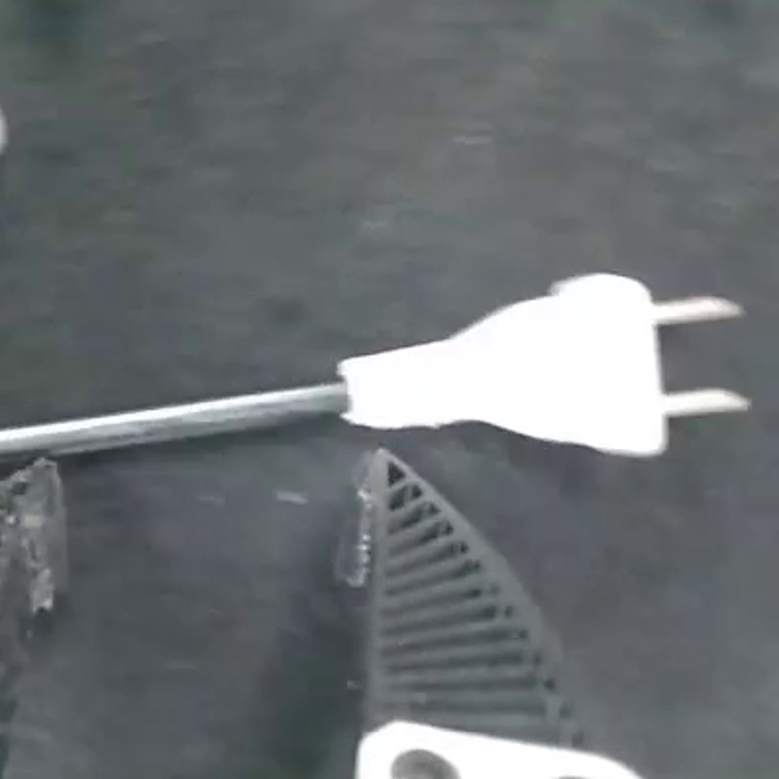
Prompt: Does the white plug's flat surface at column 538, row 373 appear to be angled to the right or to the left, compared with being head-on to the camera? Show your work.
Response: Normal (right, down, forward): (0.29, 0.17, -0.94)
Result: right

